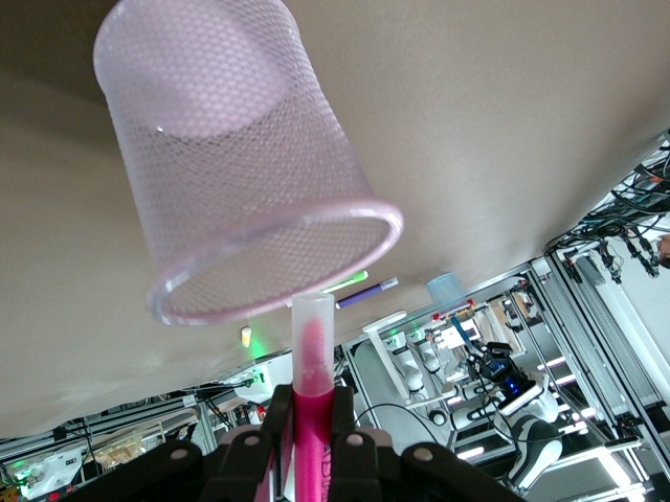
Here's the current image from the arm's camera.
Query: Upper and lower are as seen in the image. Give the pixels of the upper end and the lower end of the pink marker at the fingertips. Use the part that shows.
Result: x=312, y=294 and x=312, y=501
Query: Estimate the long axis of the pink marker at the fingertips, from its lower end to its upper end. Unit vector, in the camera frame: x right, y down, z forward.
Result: (0.00, -1.00, 0.00)
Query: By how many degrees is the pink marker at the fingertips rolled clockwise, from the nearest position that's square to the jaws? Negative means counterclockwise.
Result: 1
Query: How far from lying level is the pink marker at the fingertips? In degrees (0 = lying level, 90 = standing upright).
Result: 62 degrees
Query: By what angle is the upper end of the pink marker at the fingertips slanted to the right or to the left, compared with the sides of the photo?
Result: 0 degrees
